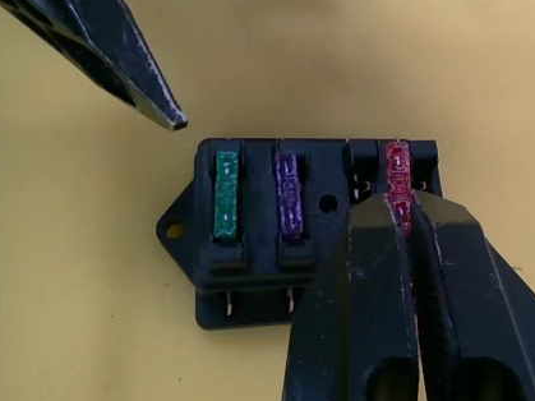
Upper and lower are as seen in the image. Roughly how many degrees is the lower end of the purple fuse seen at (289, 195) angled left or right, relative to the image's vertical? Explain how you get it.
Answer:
Ends: lower (293, 239); upper (285, 151)
Result: 5 degrees right
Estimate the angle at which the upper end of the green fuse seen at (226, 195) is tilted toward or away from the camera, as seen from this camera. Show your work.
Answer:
Ends: upper (227, 152); lower (224, 238)
Axis, lower to upper (right, down, forward): (0.00, -0.94, 0.34)
Result: 20 degrees away from the camera
